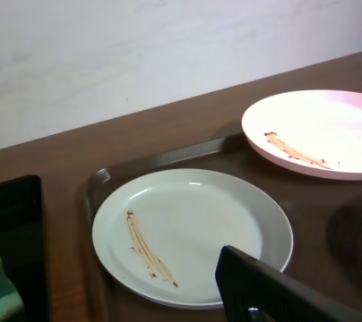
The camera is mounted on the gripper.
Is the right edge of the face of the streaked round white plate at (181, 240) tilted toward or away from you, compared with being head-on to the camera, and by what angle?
Toward me by 1°
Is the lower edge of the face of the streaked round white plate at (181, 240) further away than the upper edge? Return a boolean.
False
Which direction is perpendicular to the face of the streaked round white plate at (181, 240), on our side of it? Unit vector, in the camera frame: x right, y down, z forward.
(-0.05, -0.83, -0.55)
